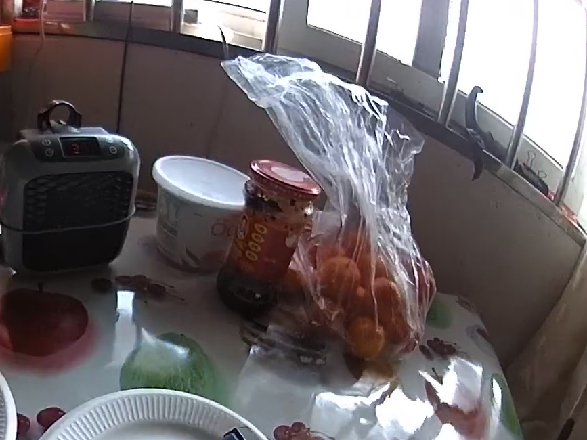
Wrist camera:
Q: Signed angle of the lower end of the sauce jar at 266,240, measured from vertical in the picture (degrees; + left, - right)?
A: 19
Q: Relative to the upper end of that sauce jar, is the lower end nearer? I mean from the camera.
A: nope
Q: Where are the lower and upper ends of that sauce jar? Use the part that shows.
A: 239,312 and 290,166
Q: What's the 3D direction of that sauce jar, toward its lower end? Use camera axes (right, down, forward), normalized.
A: [-0.35, 0.88, 0.33]
